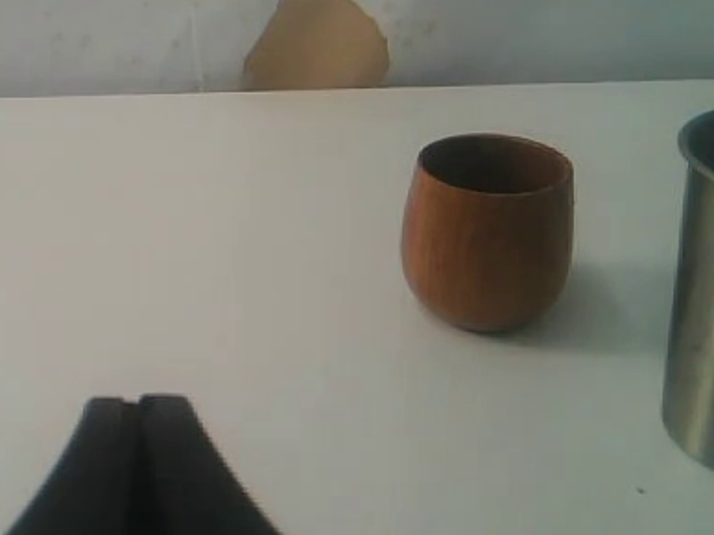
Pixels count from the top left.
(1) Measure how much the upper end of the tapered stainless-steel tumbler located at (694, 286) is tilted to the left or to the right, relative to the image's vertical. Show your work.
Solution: Ends: upper (703, 111); lower (685, 463)
Result: To the right by 3 degrees.
